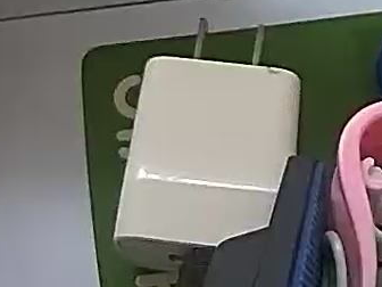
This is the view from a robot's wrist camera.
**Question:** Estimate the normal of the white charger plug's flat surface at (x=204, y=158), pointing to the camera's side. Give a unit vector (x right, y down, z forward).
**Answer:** x=-0.06, y=-0.45, z=-0.89

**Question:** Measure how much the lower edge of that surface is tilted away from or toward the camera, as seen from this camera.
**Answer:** 26° toward

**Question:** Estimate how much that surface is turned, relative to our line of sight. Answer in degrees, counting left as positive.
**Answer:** 3

